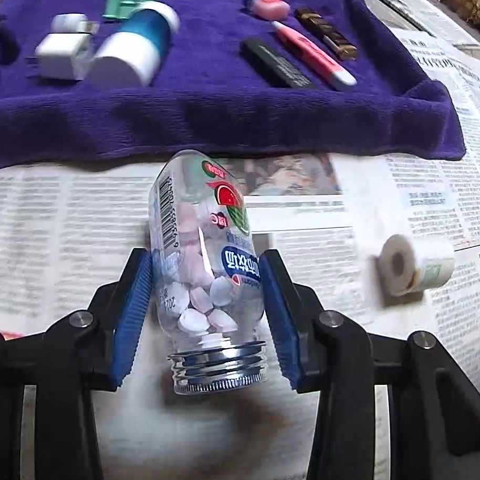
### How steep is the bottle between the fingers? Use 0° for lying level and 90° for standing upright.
4°

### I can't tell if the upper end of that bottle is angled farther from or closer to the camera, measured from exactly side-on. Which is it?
farther from the camera

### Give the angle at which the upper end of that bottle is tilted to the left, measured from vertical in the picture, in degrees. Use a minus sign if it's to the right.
9

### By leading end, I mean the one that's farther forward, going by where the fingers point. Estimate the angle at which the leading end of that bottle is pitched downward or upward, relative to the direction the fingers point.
44° upward

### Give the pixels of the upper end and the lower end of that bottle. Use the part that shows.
[188, 150] and [224, 390]

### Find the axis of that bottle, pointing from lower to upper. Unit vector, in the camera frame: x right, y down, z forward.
x=-0.19, y=-0.93, z=0.31

